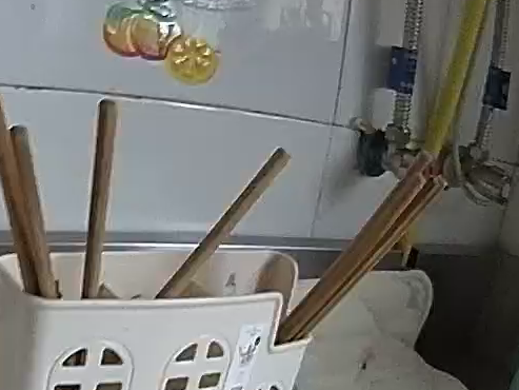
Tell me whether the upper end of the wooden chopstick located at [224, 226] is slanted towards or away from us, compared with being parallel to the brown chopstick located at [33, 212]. Away from us.
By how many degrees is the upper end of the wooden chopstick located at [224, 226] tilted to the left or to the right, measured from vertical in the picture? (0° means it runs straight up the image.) 39° to the right.
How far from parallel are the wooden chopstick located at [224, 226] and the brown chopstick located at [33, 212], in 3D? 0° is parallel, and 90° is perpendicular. 45°.
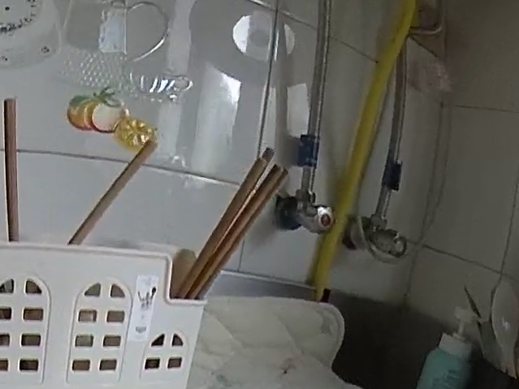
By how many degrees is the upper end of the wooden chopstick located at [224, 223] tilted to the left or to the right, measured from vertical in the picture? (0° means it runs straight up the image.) 32° to the right.
